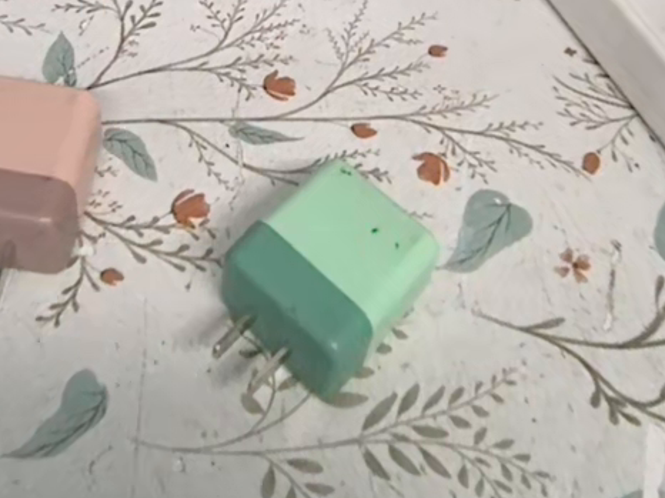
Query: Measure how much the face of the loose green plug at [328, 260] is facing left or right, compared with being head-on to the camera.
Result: 8° right
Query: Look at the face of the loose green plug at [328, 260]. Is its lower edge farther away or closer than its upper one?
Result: closer
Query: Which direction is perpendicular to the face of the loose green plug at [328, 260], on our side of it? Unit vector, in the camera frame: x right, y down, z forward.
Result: (0.13, -0.52, -0.85)
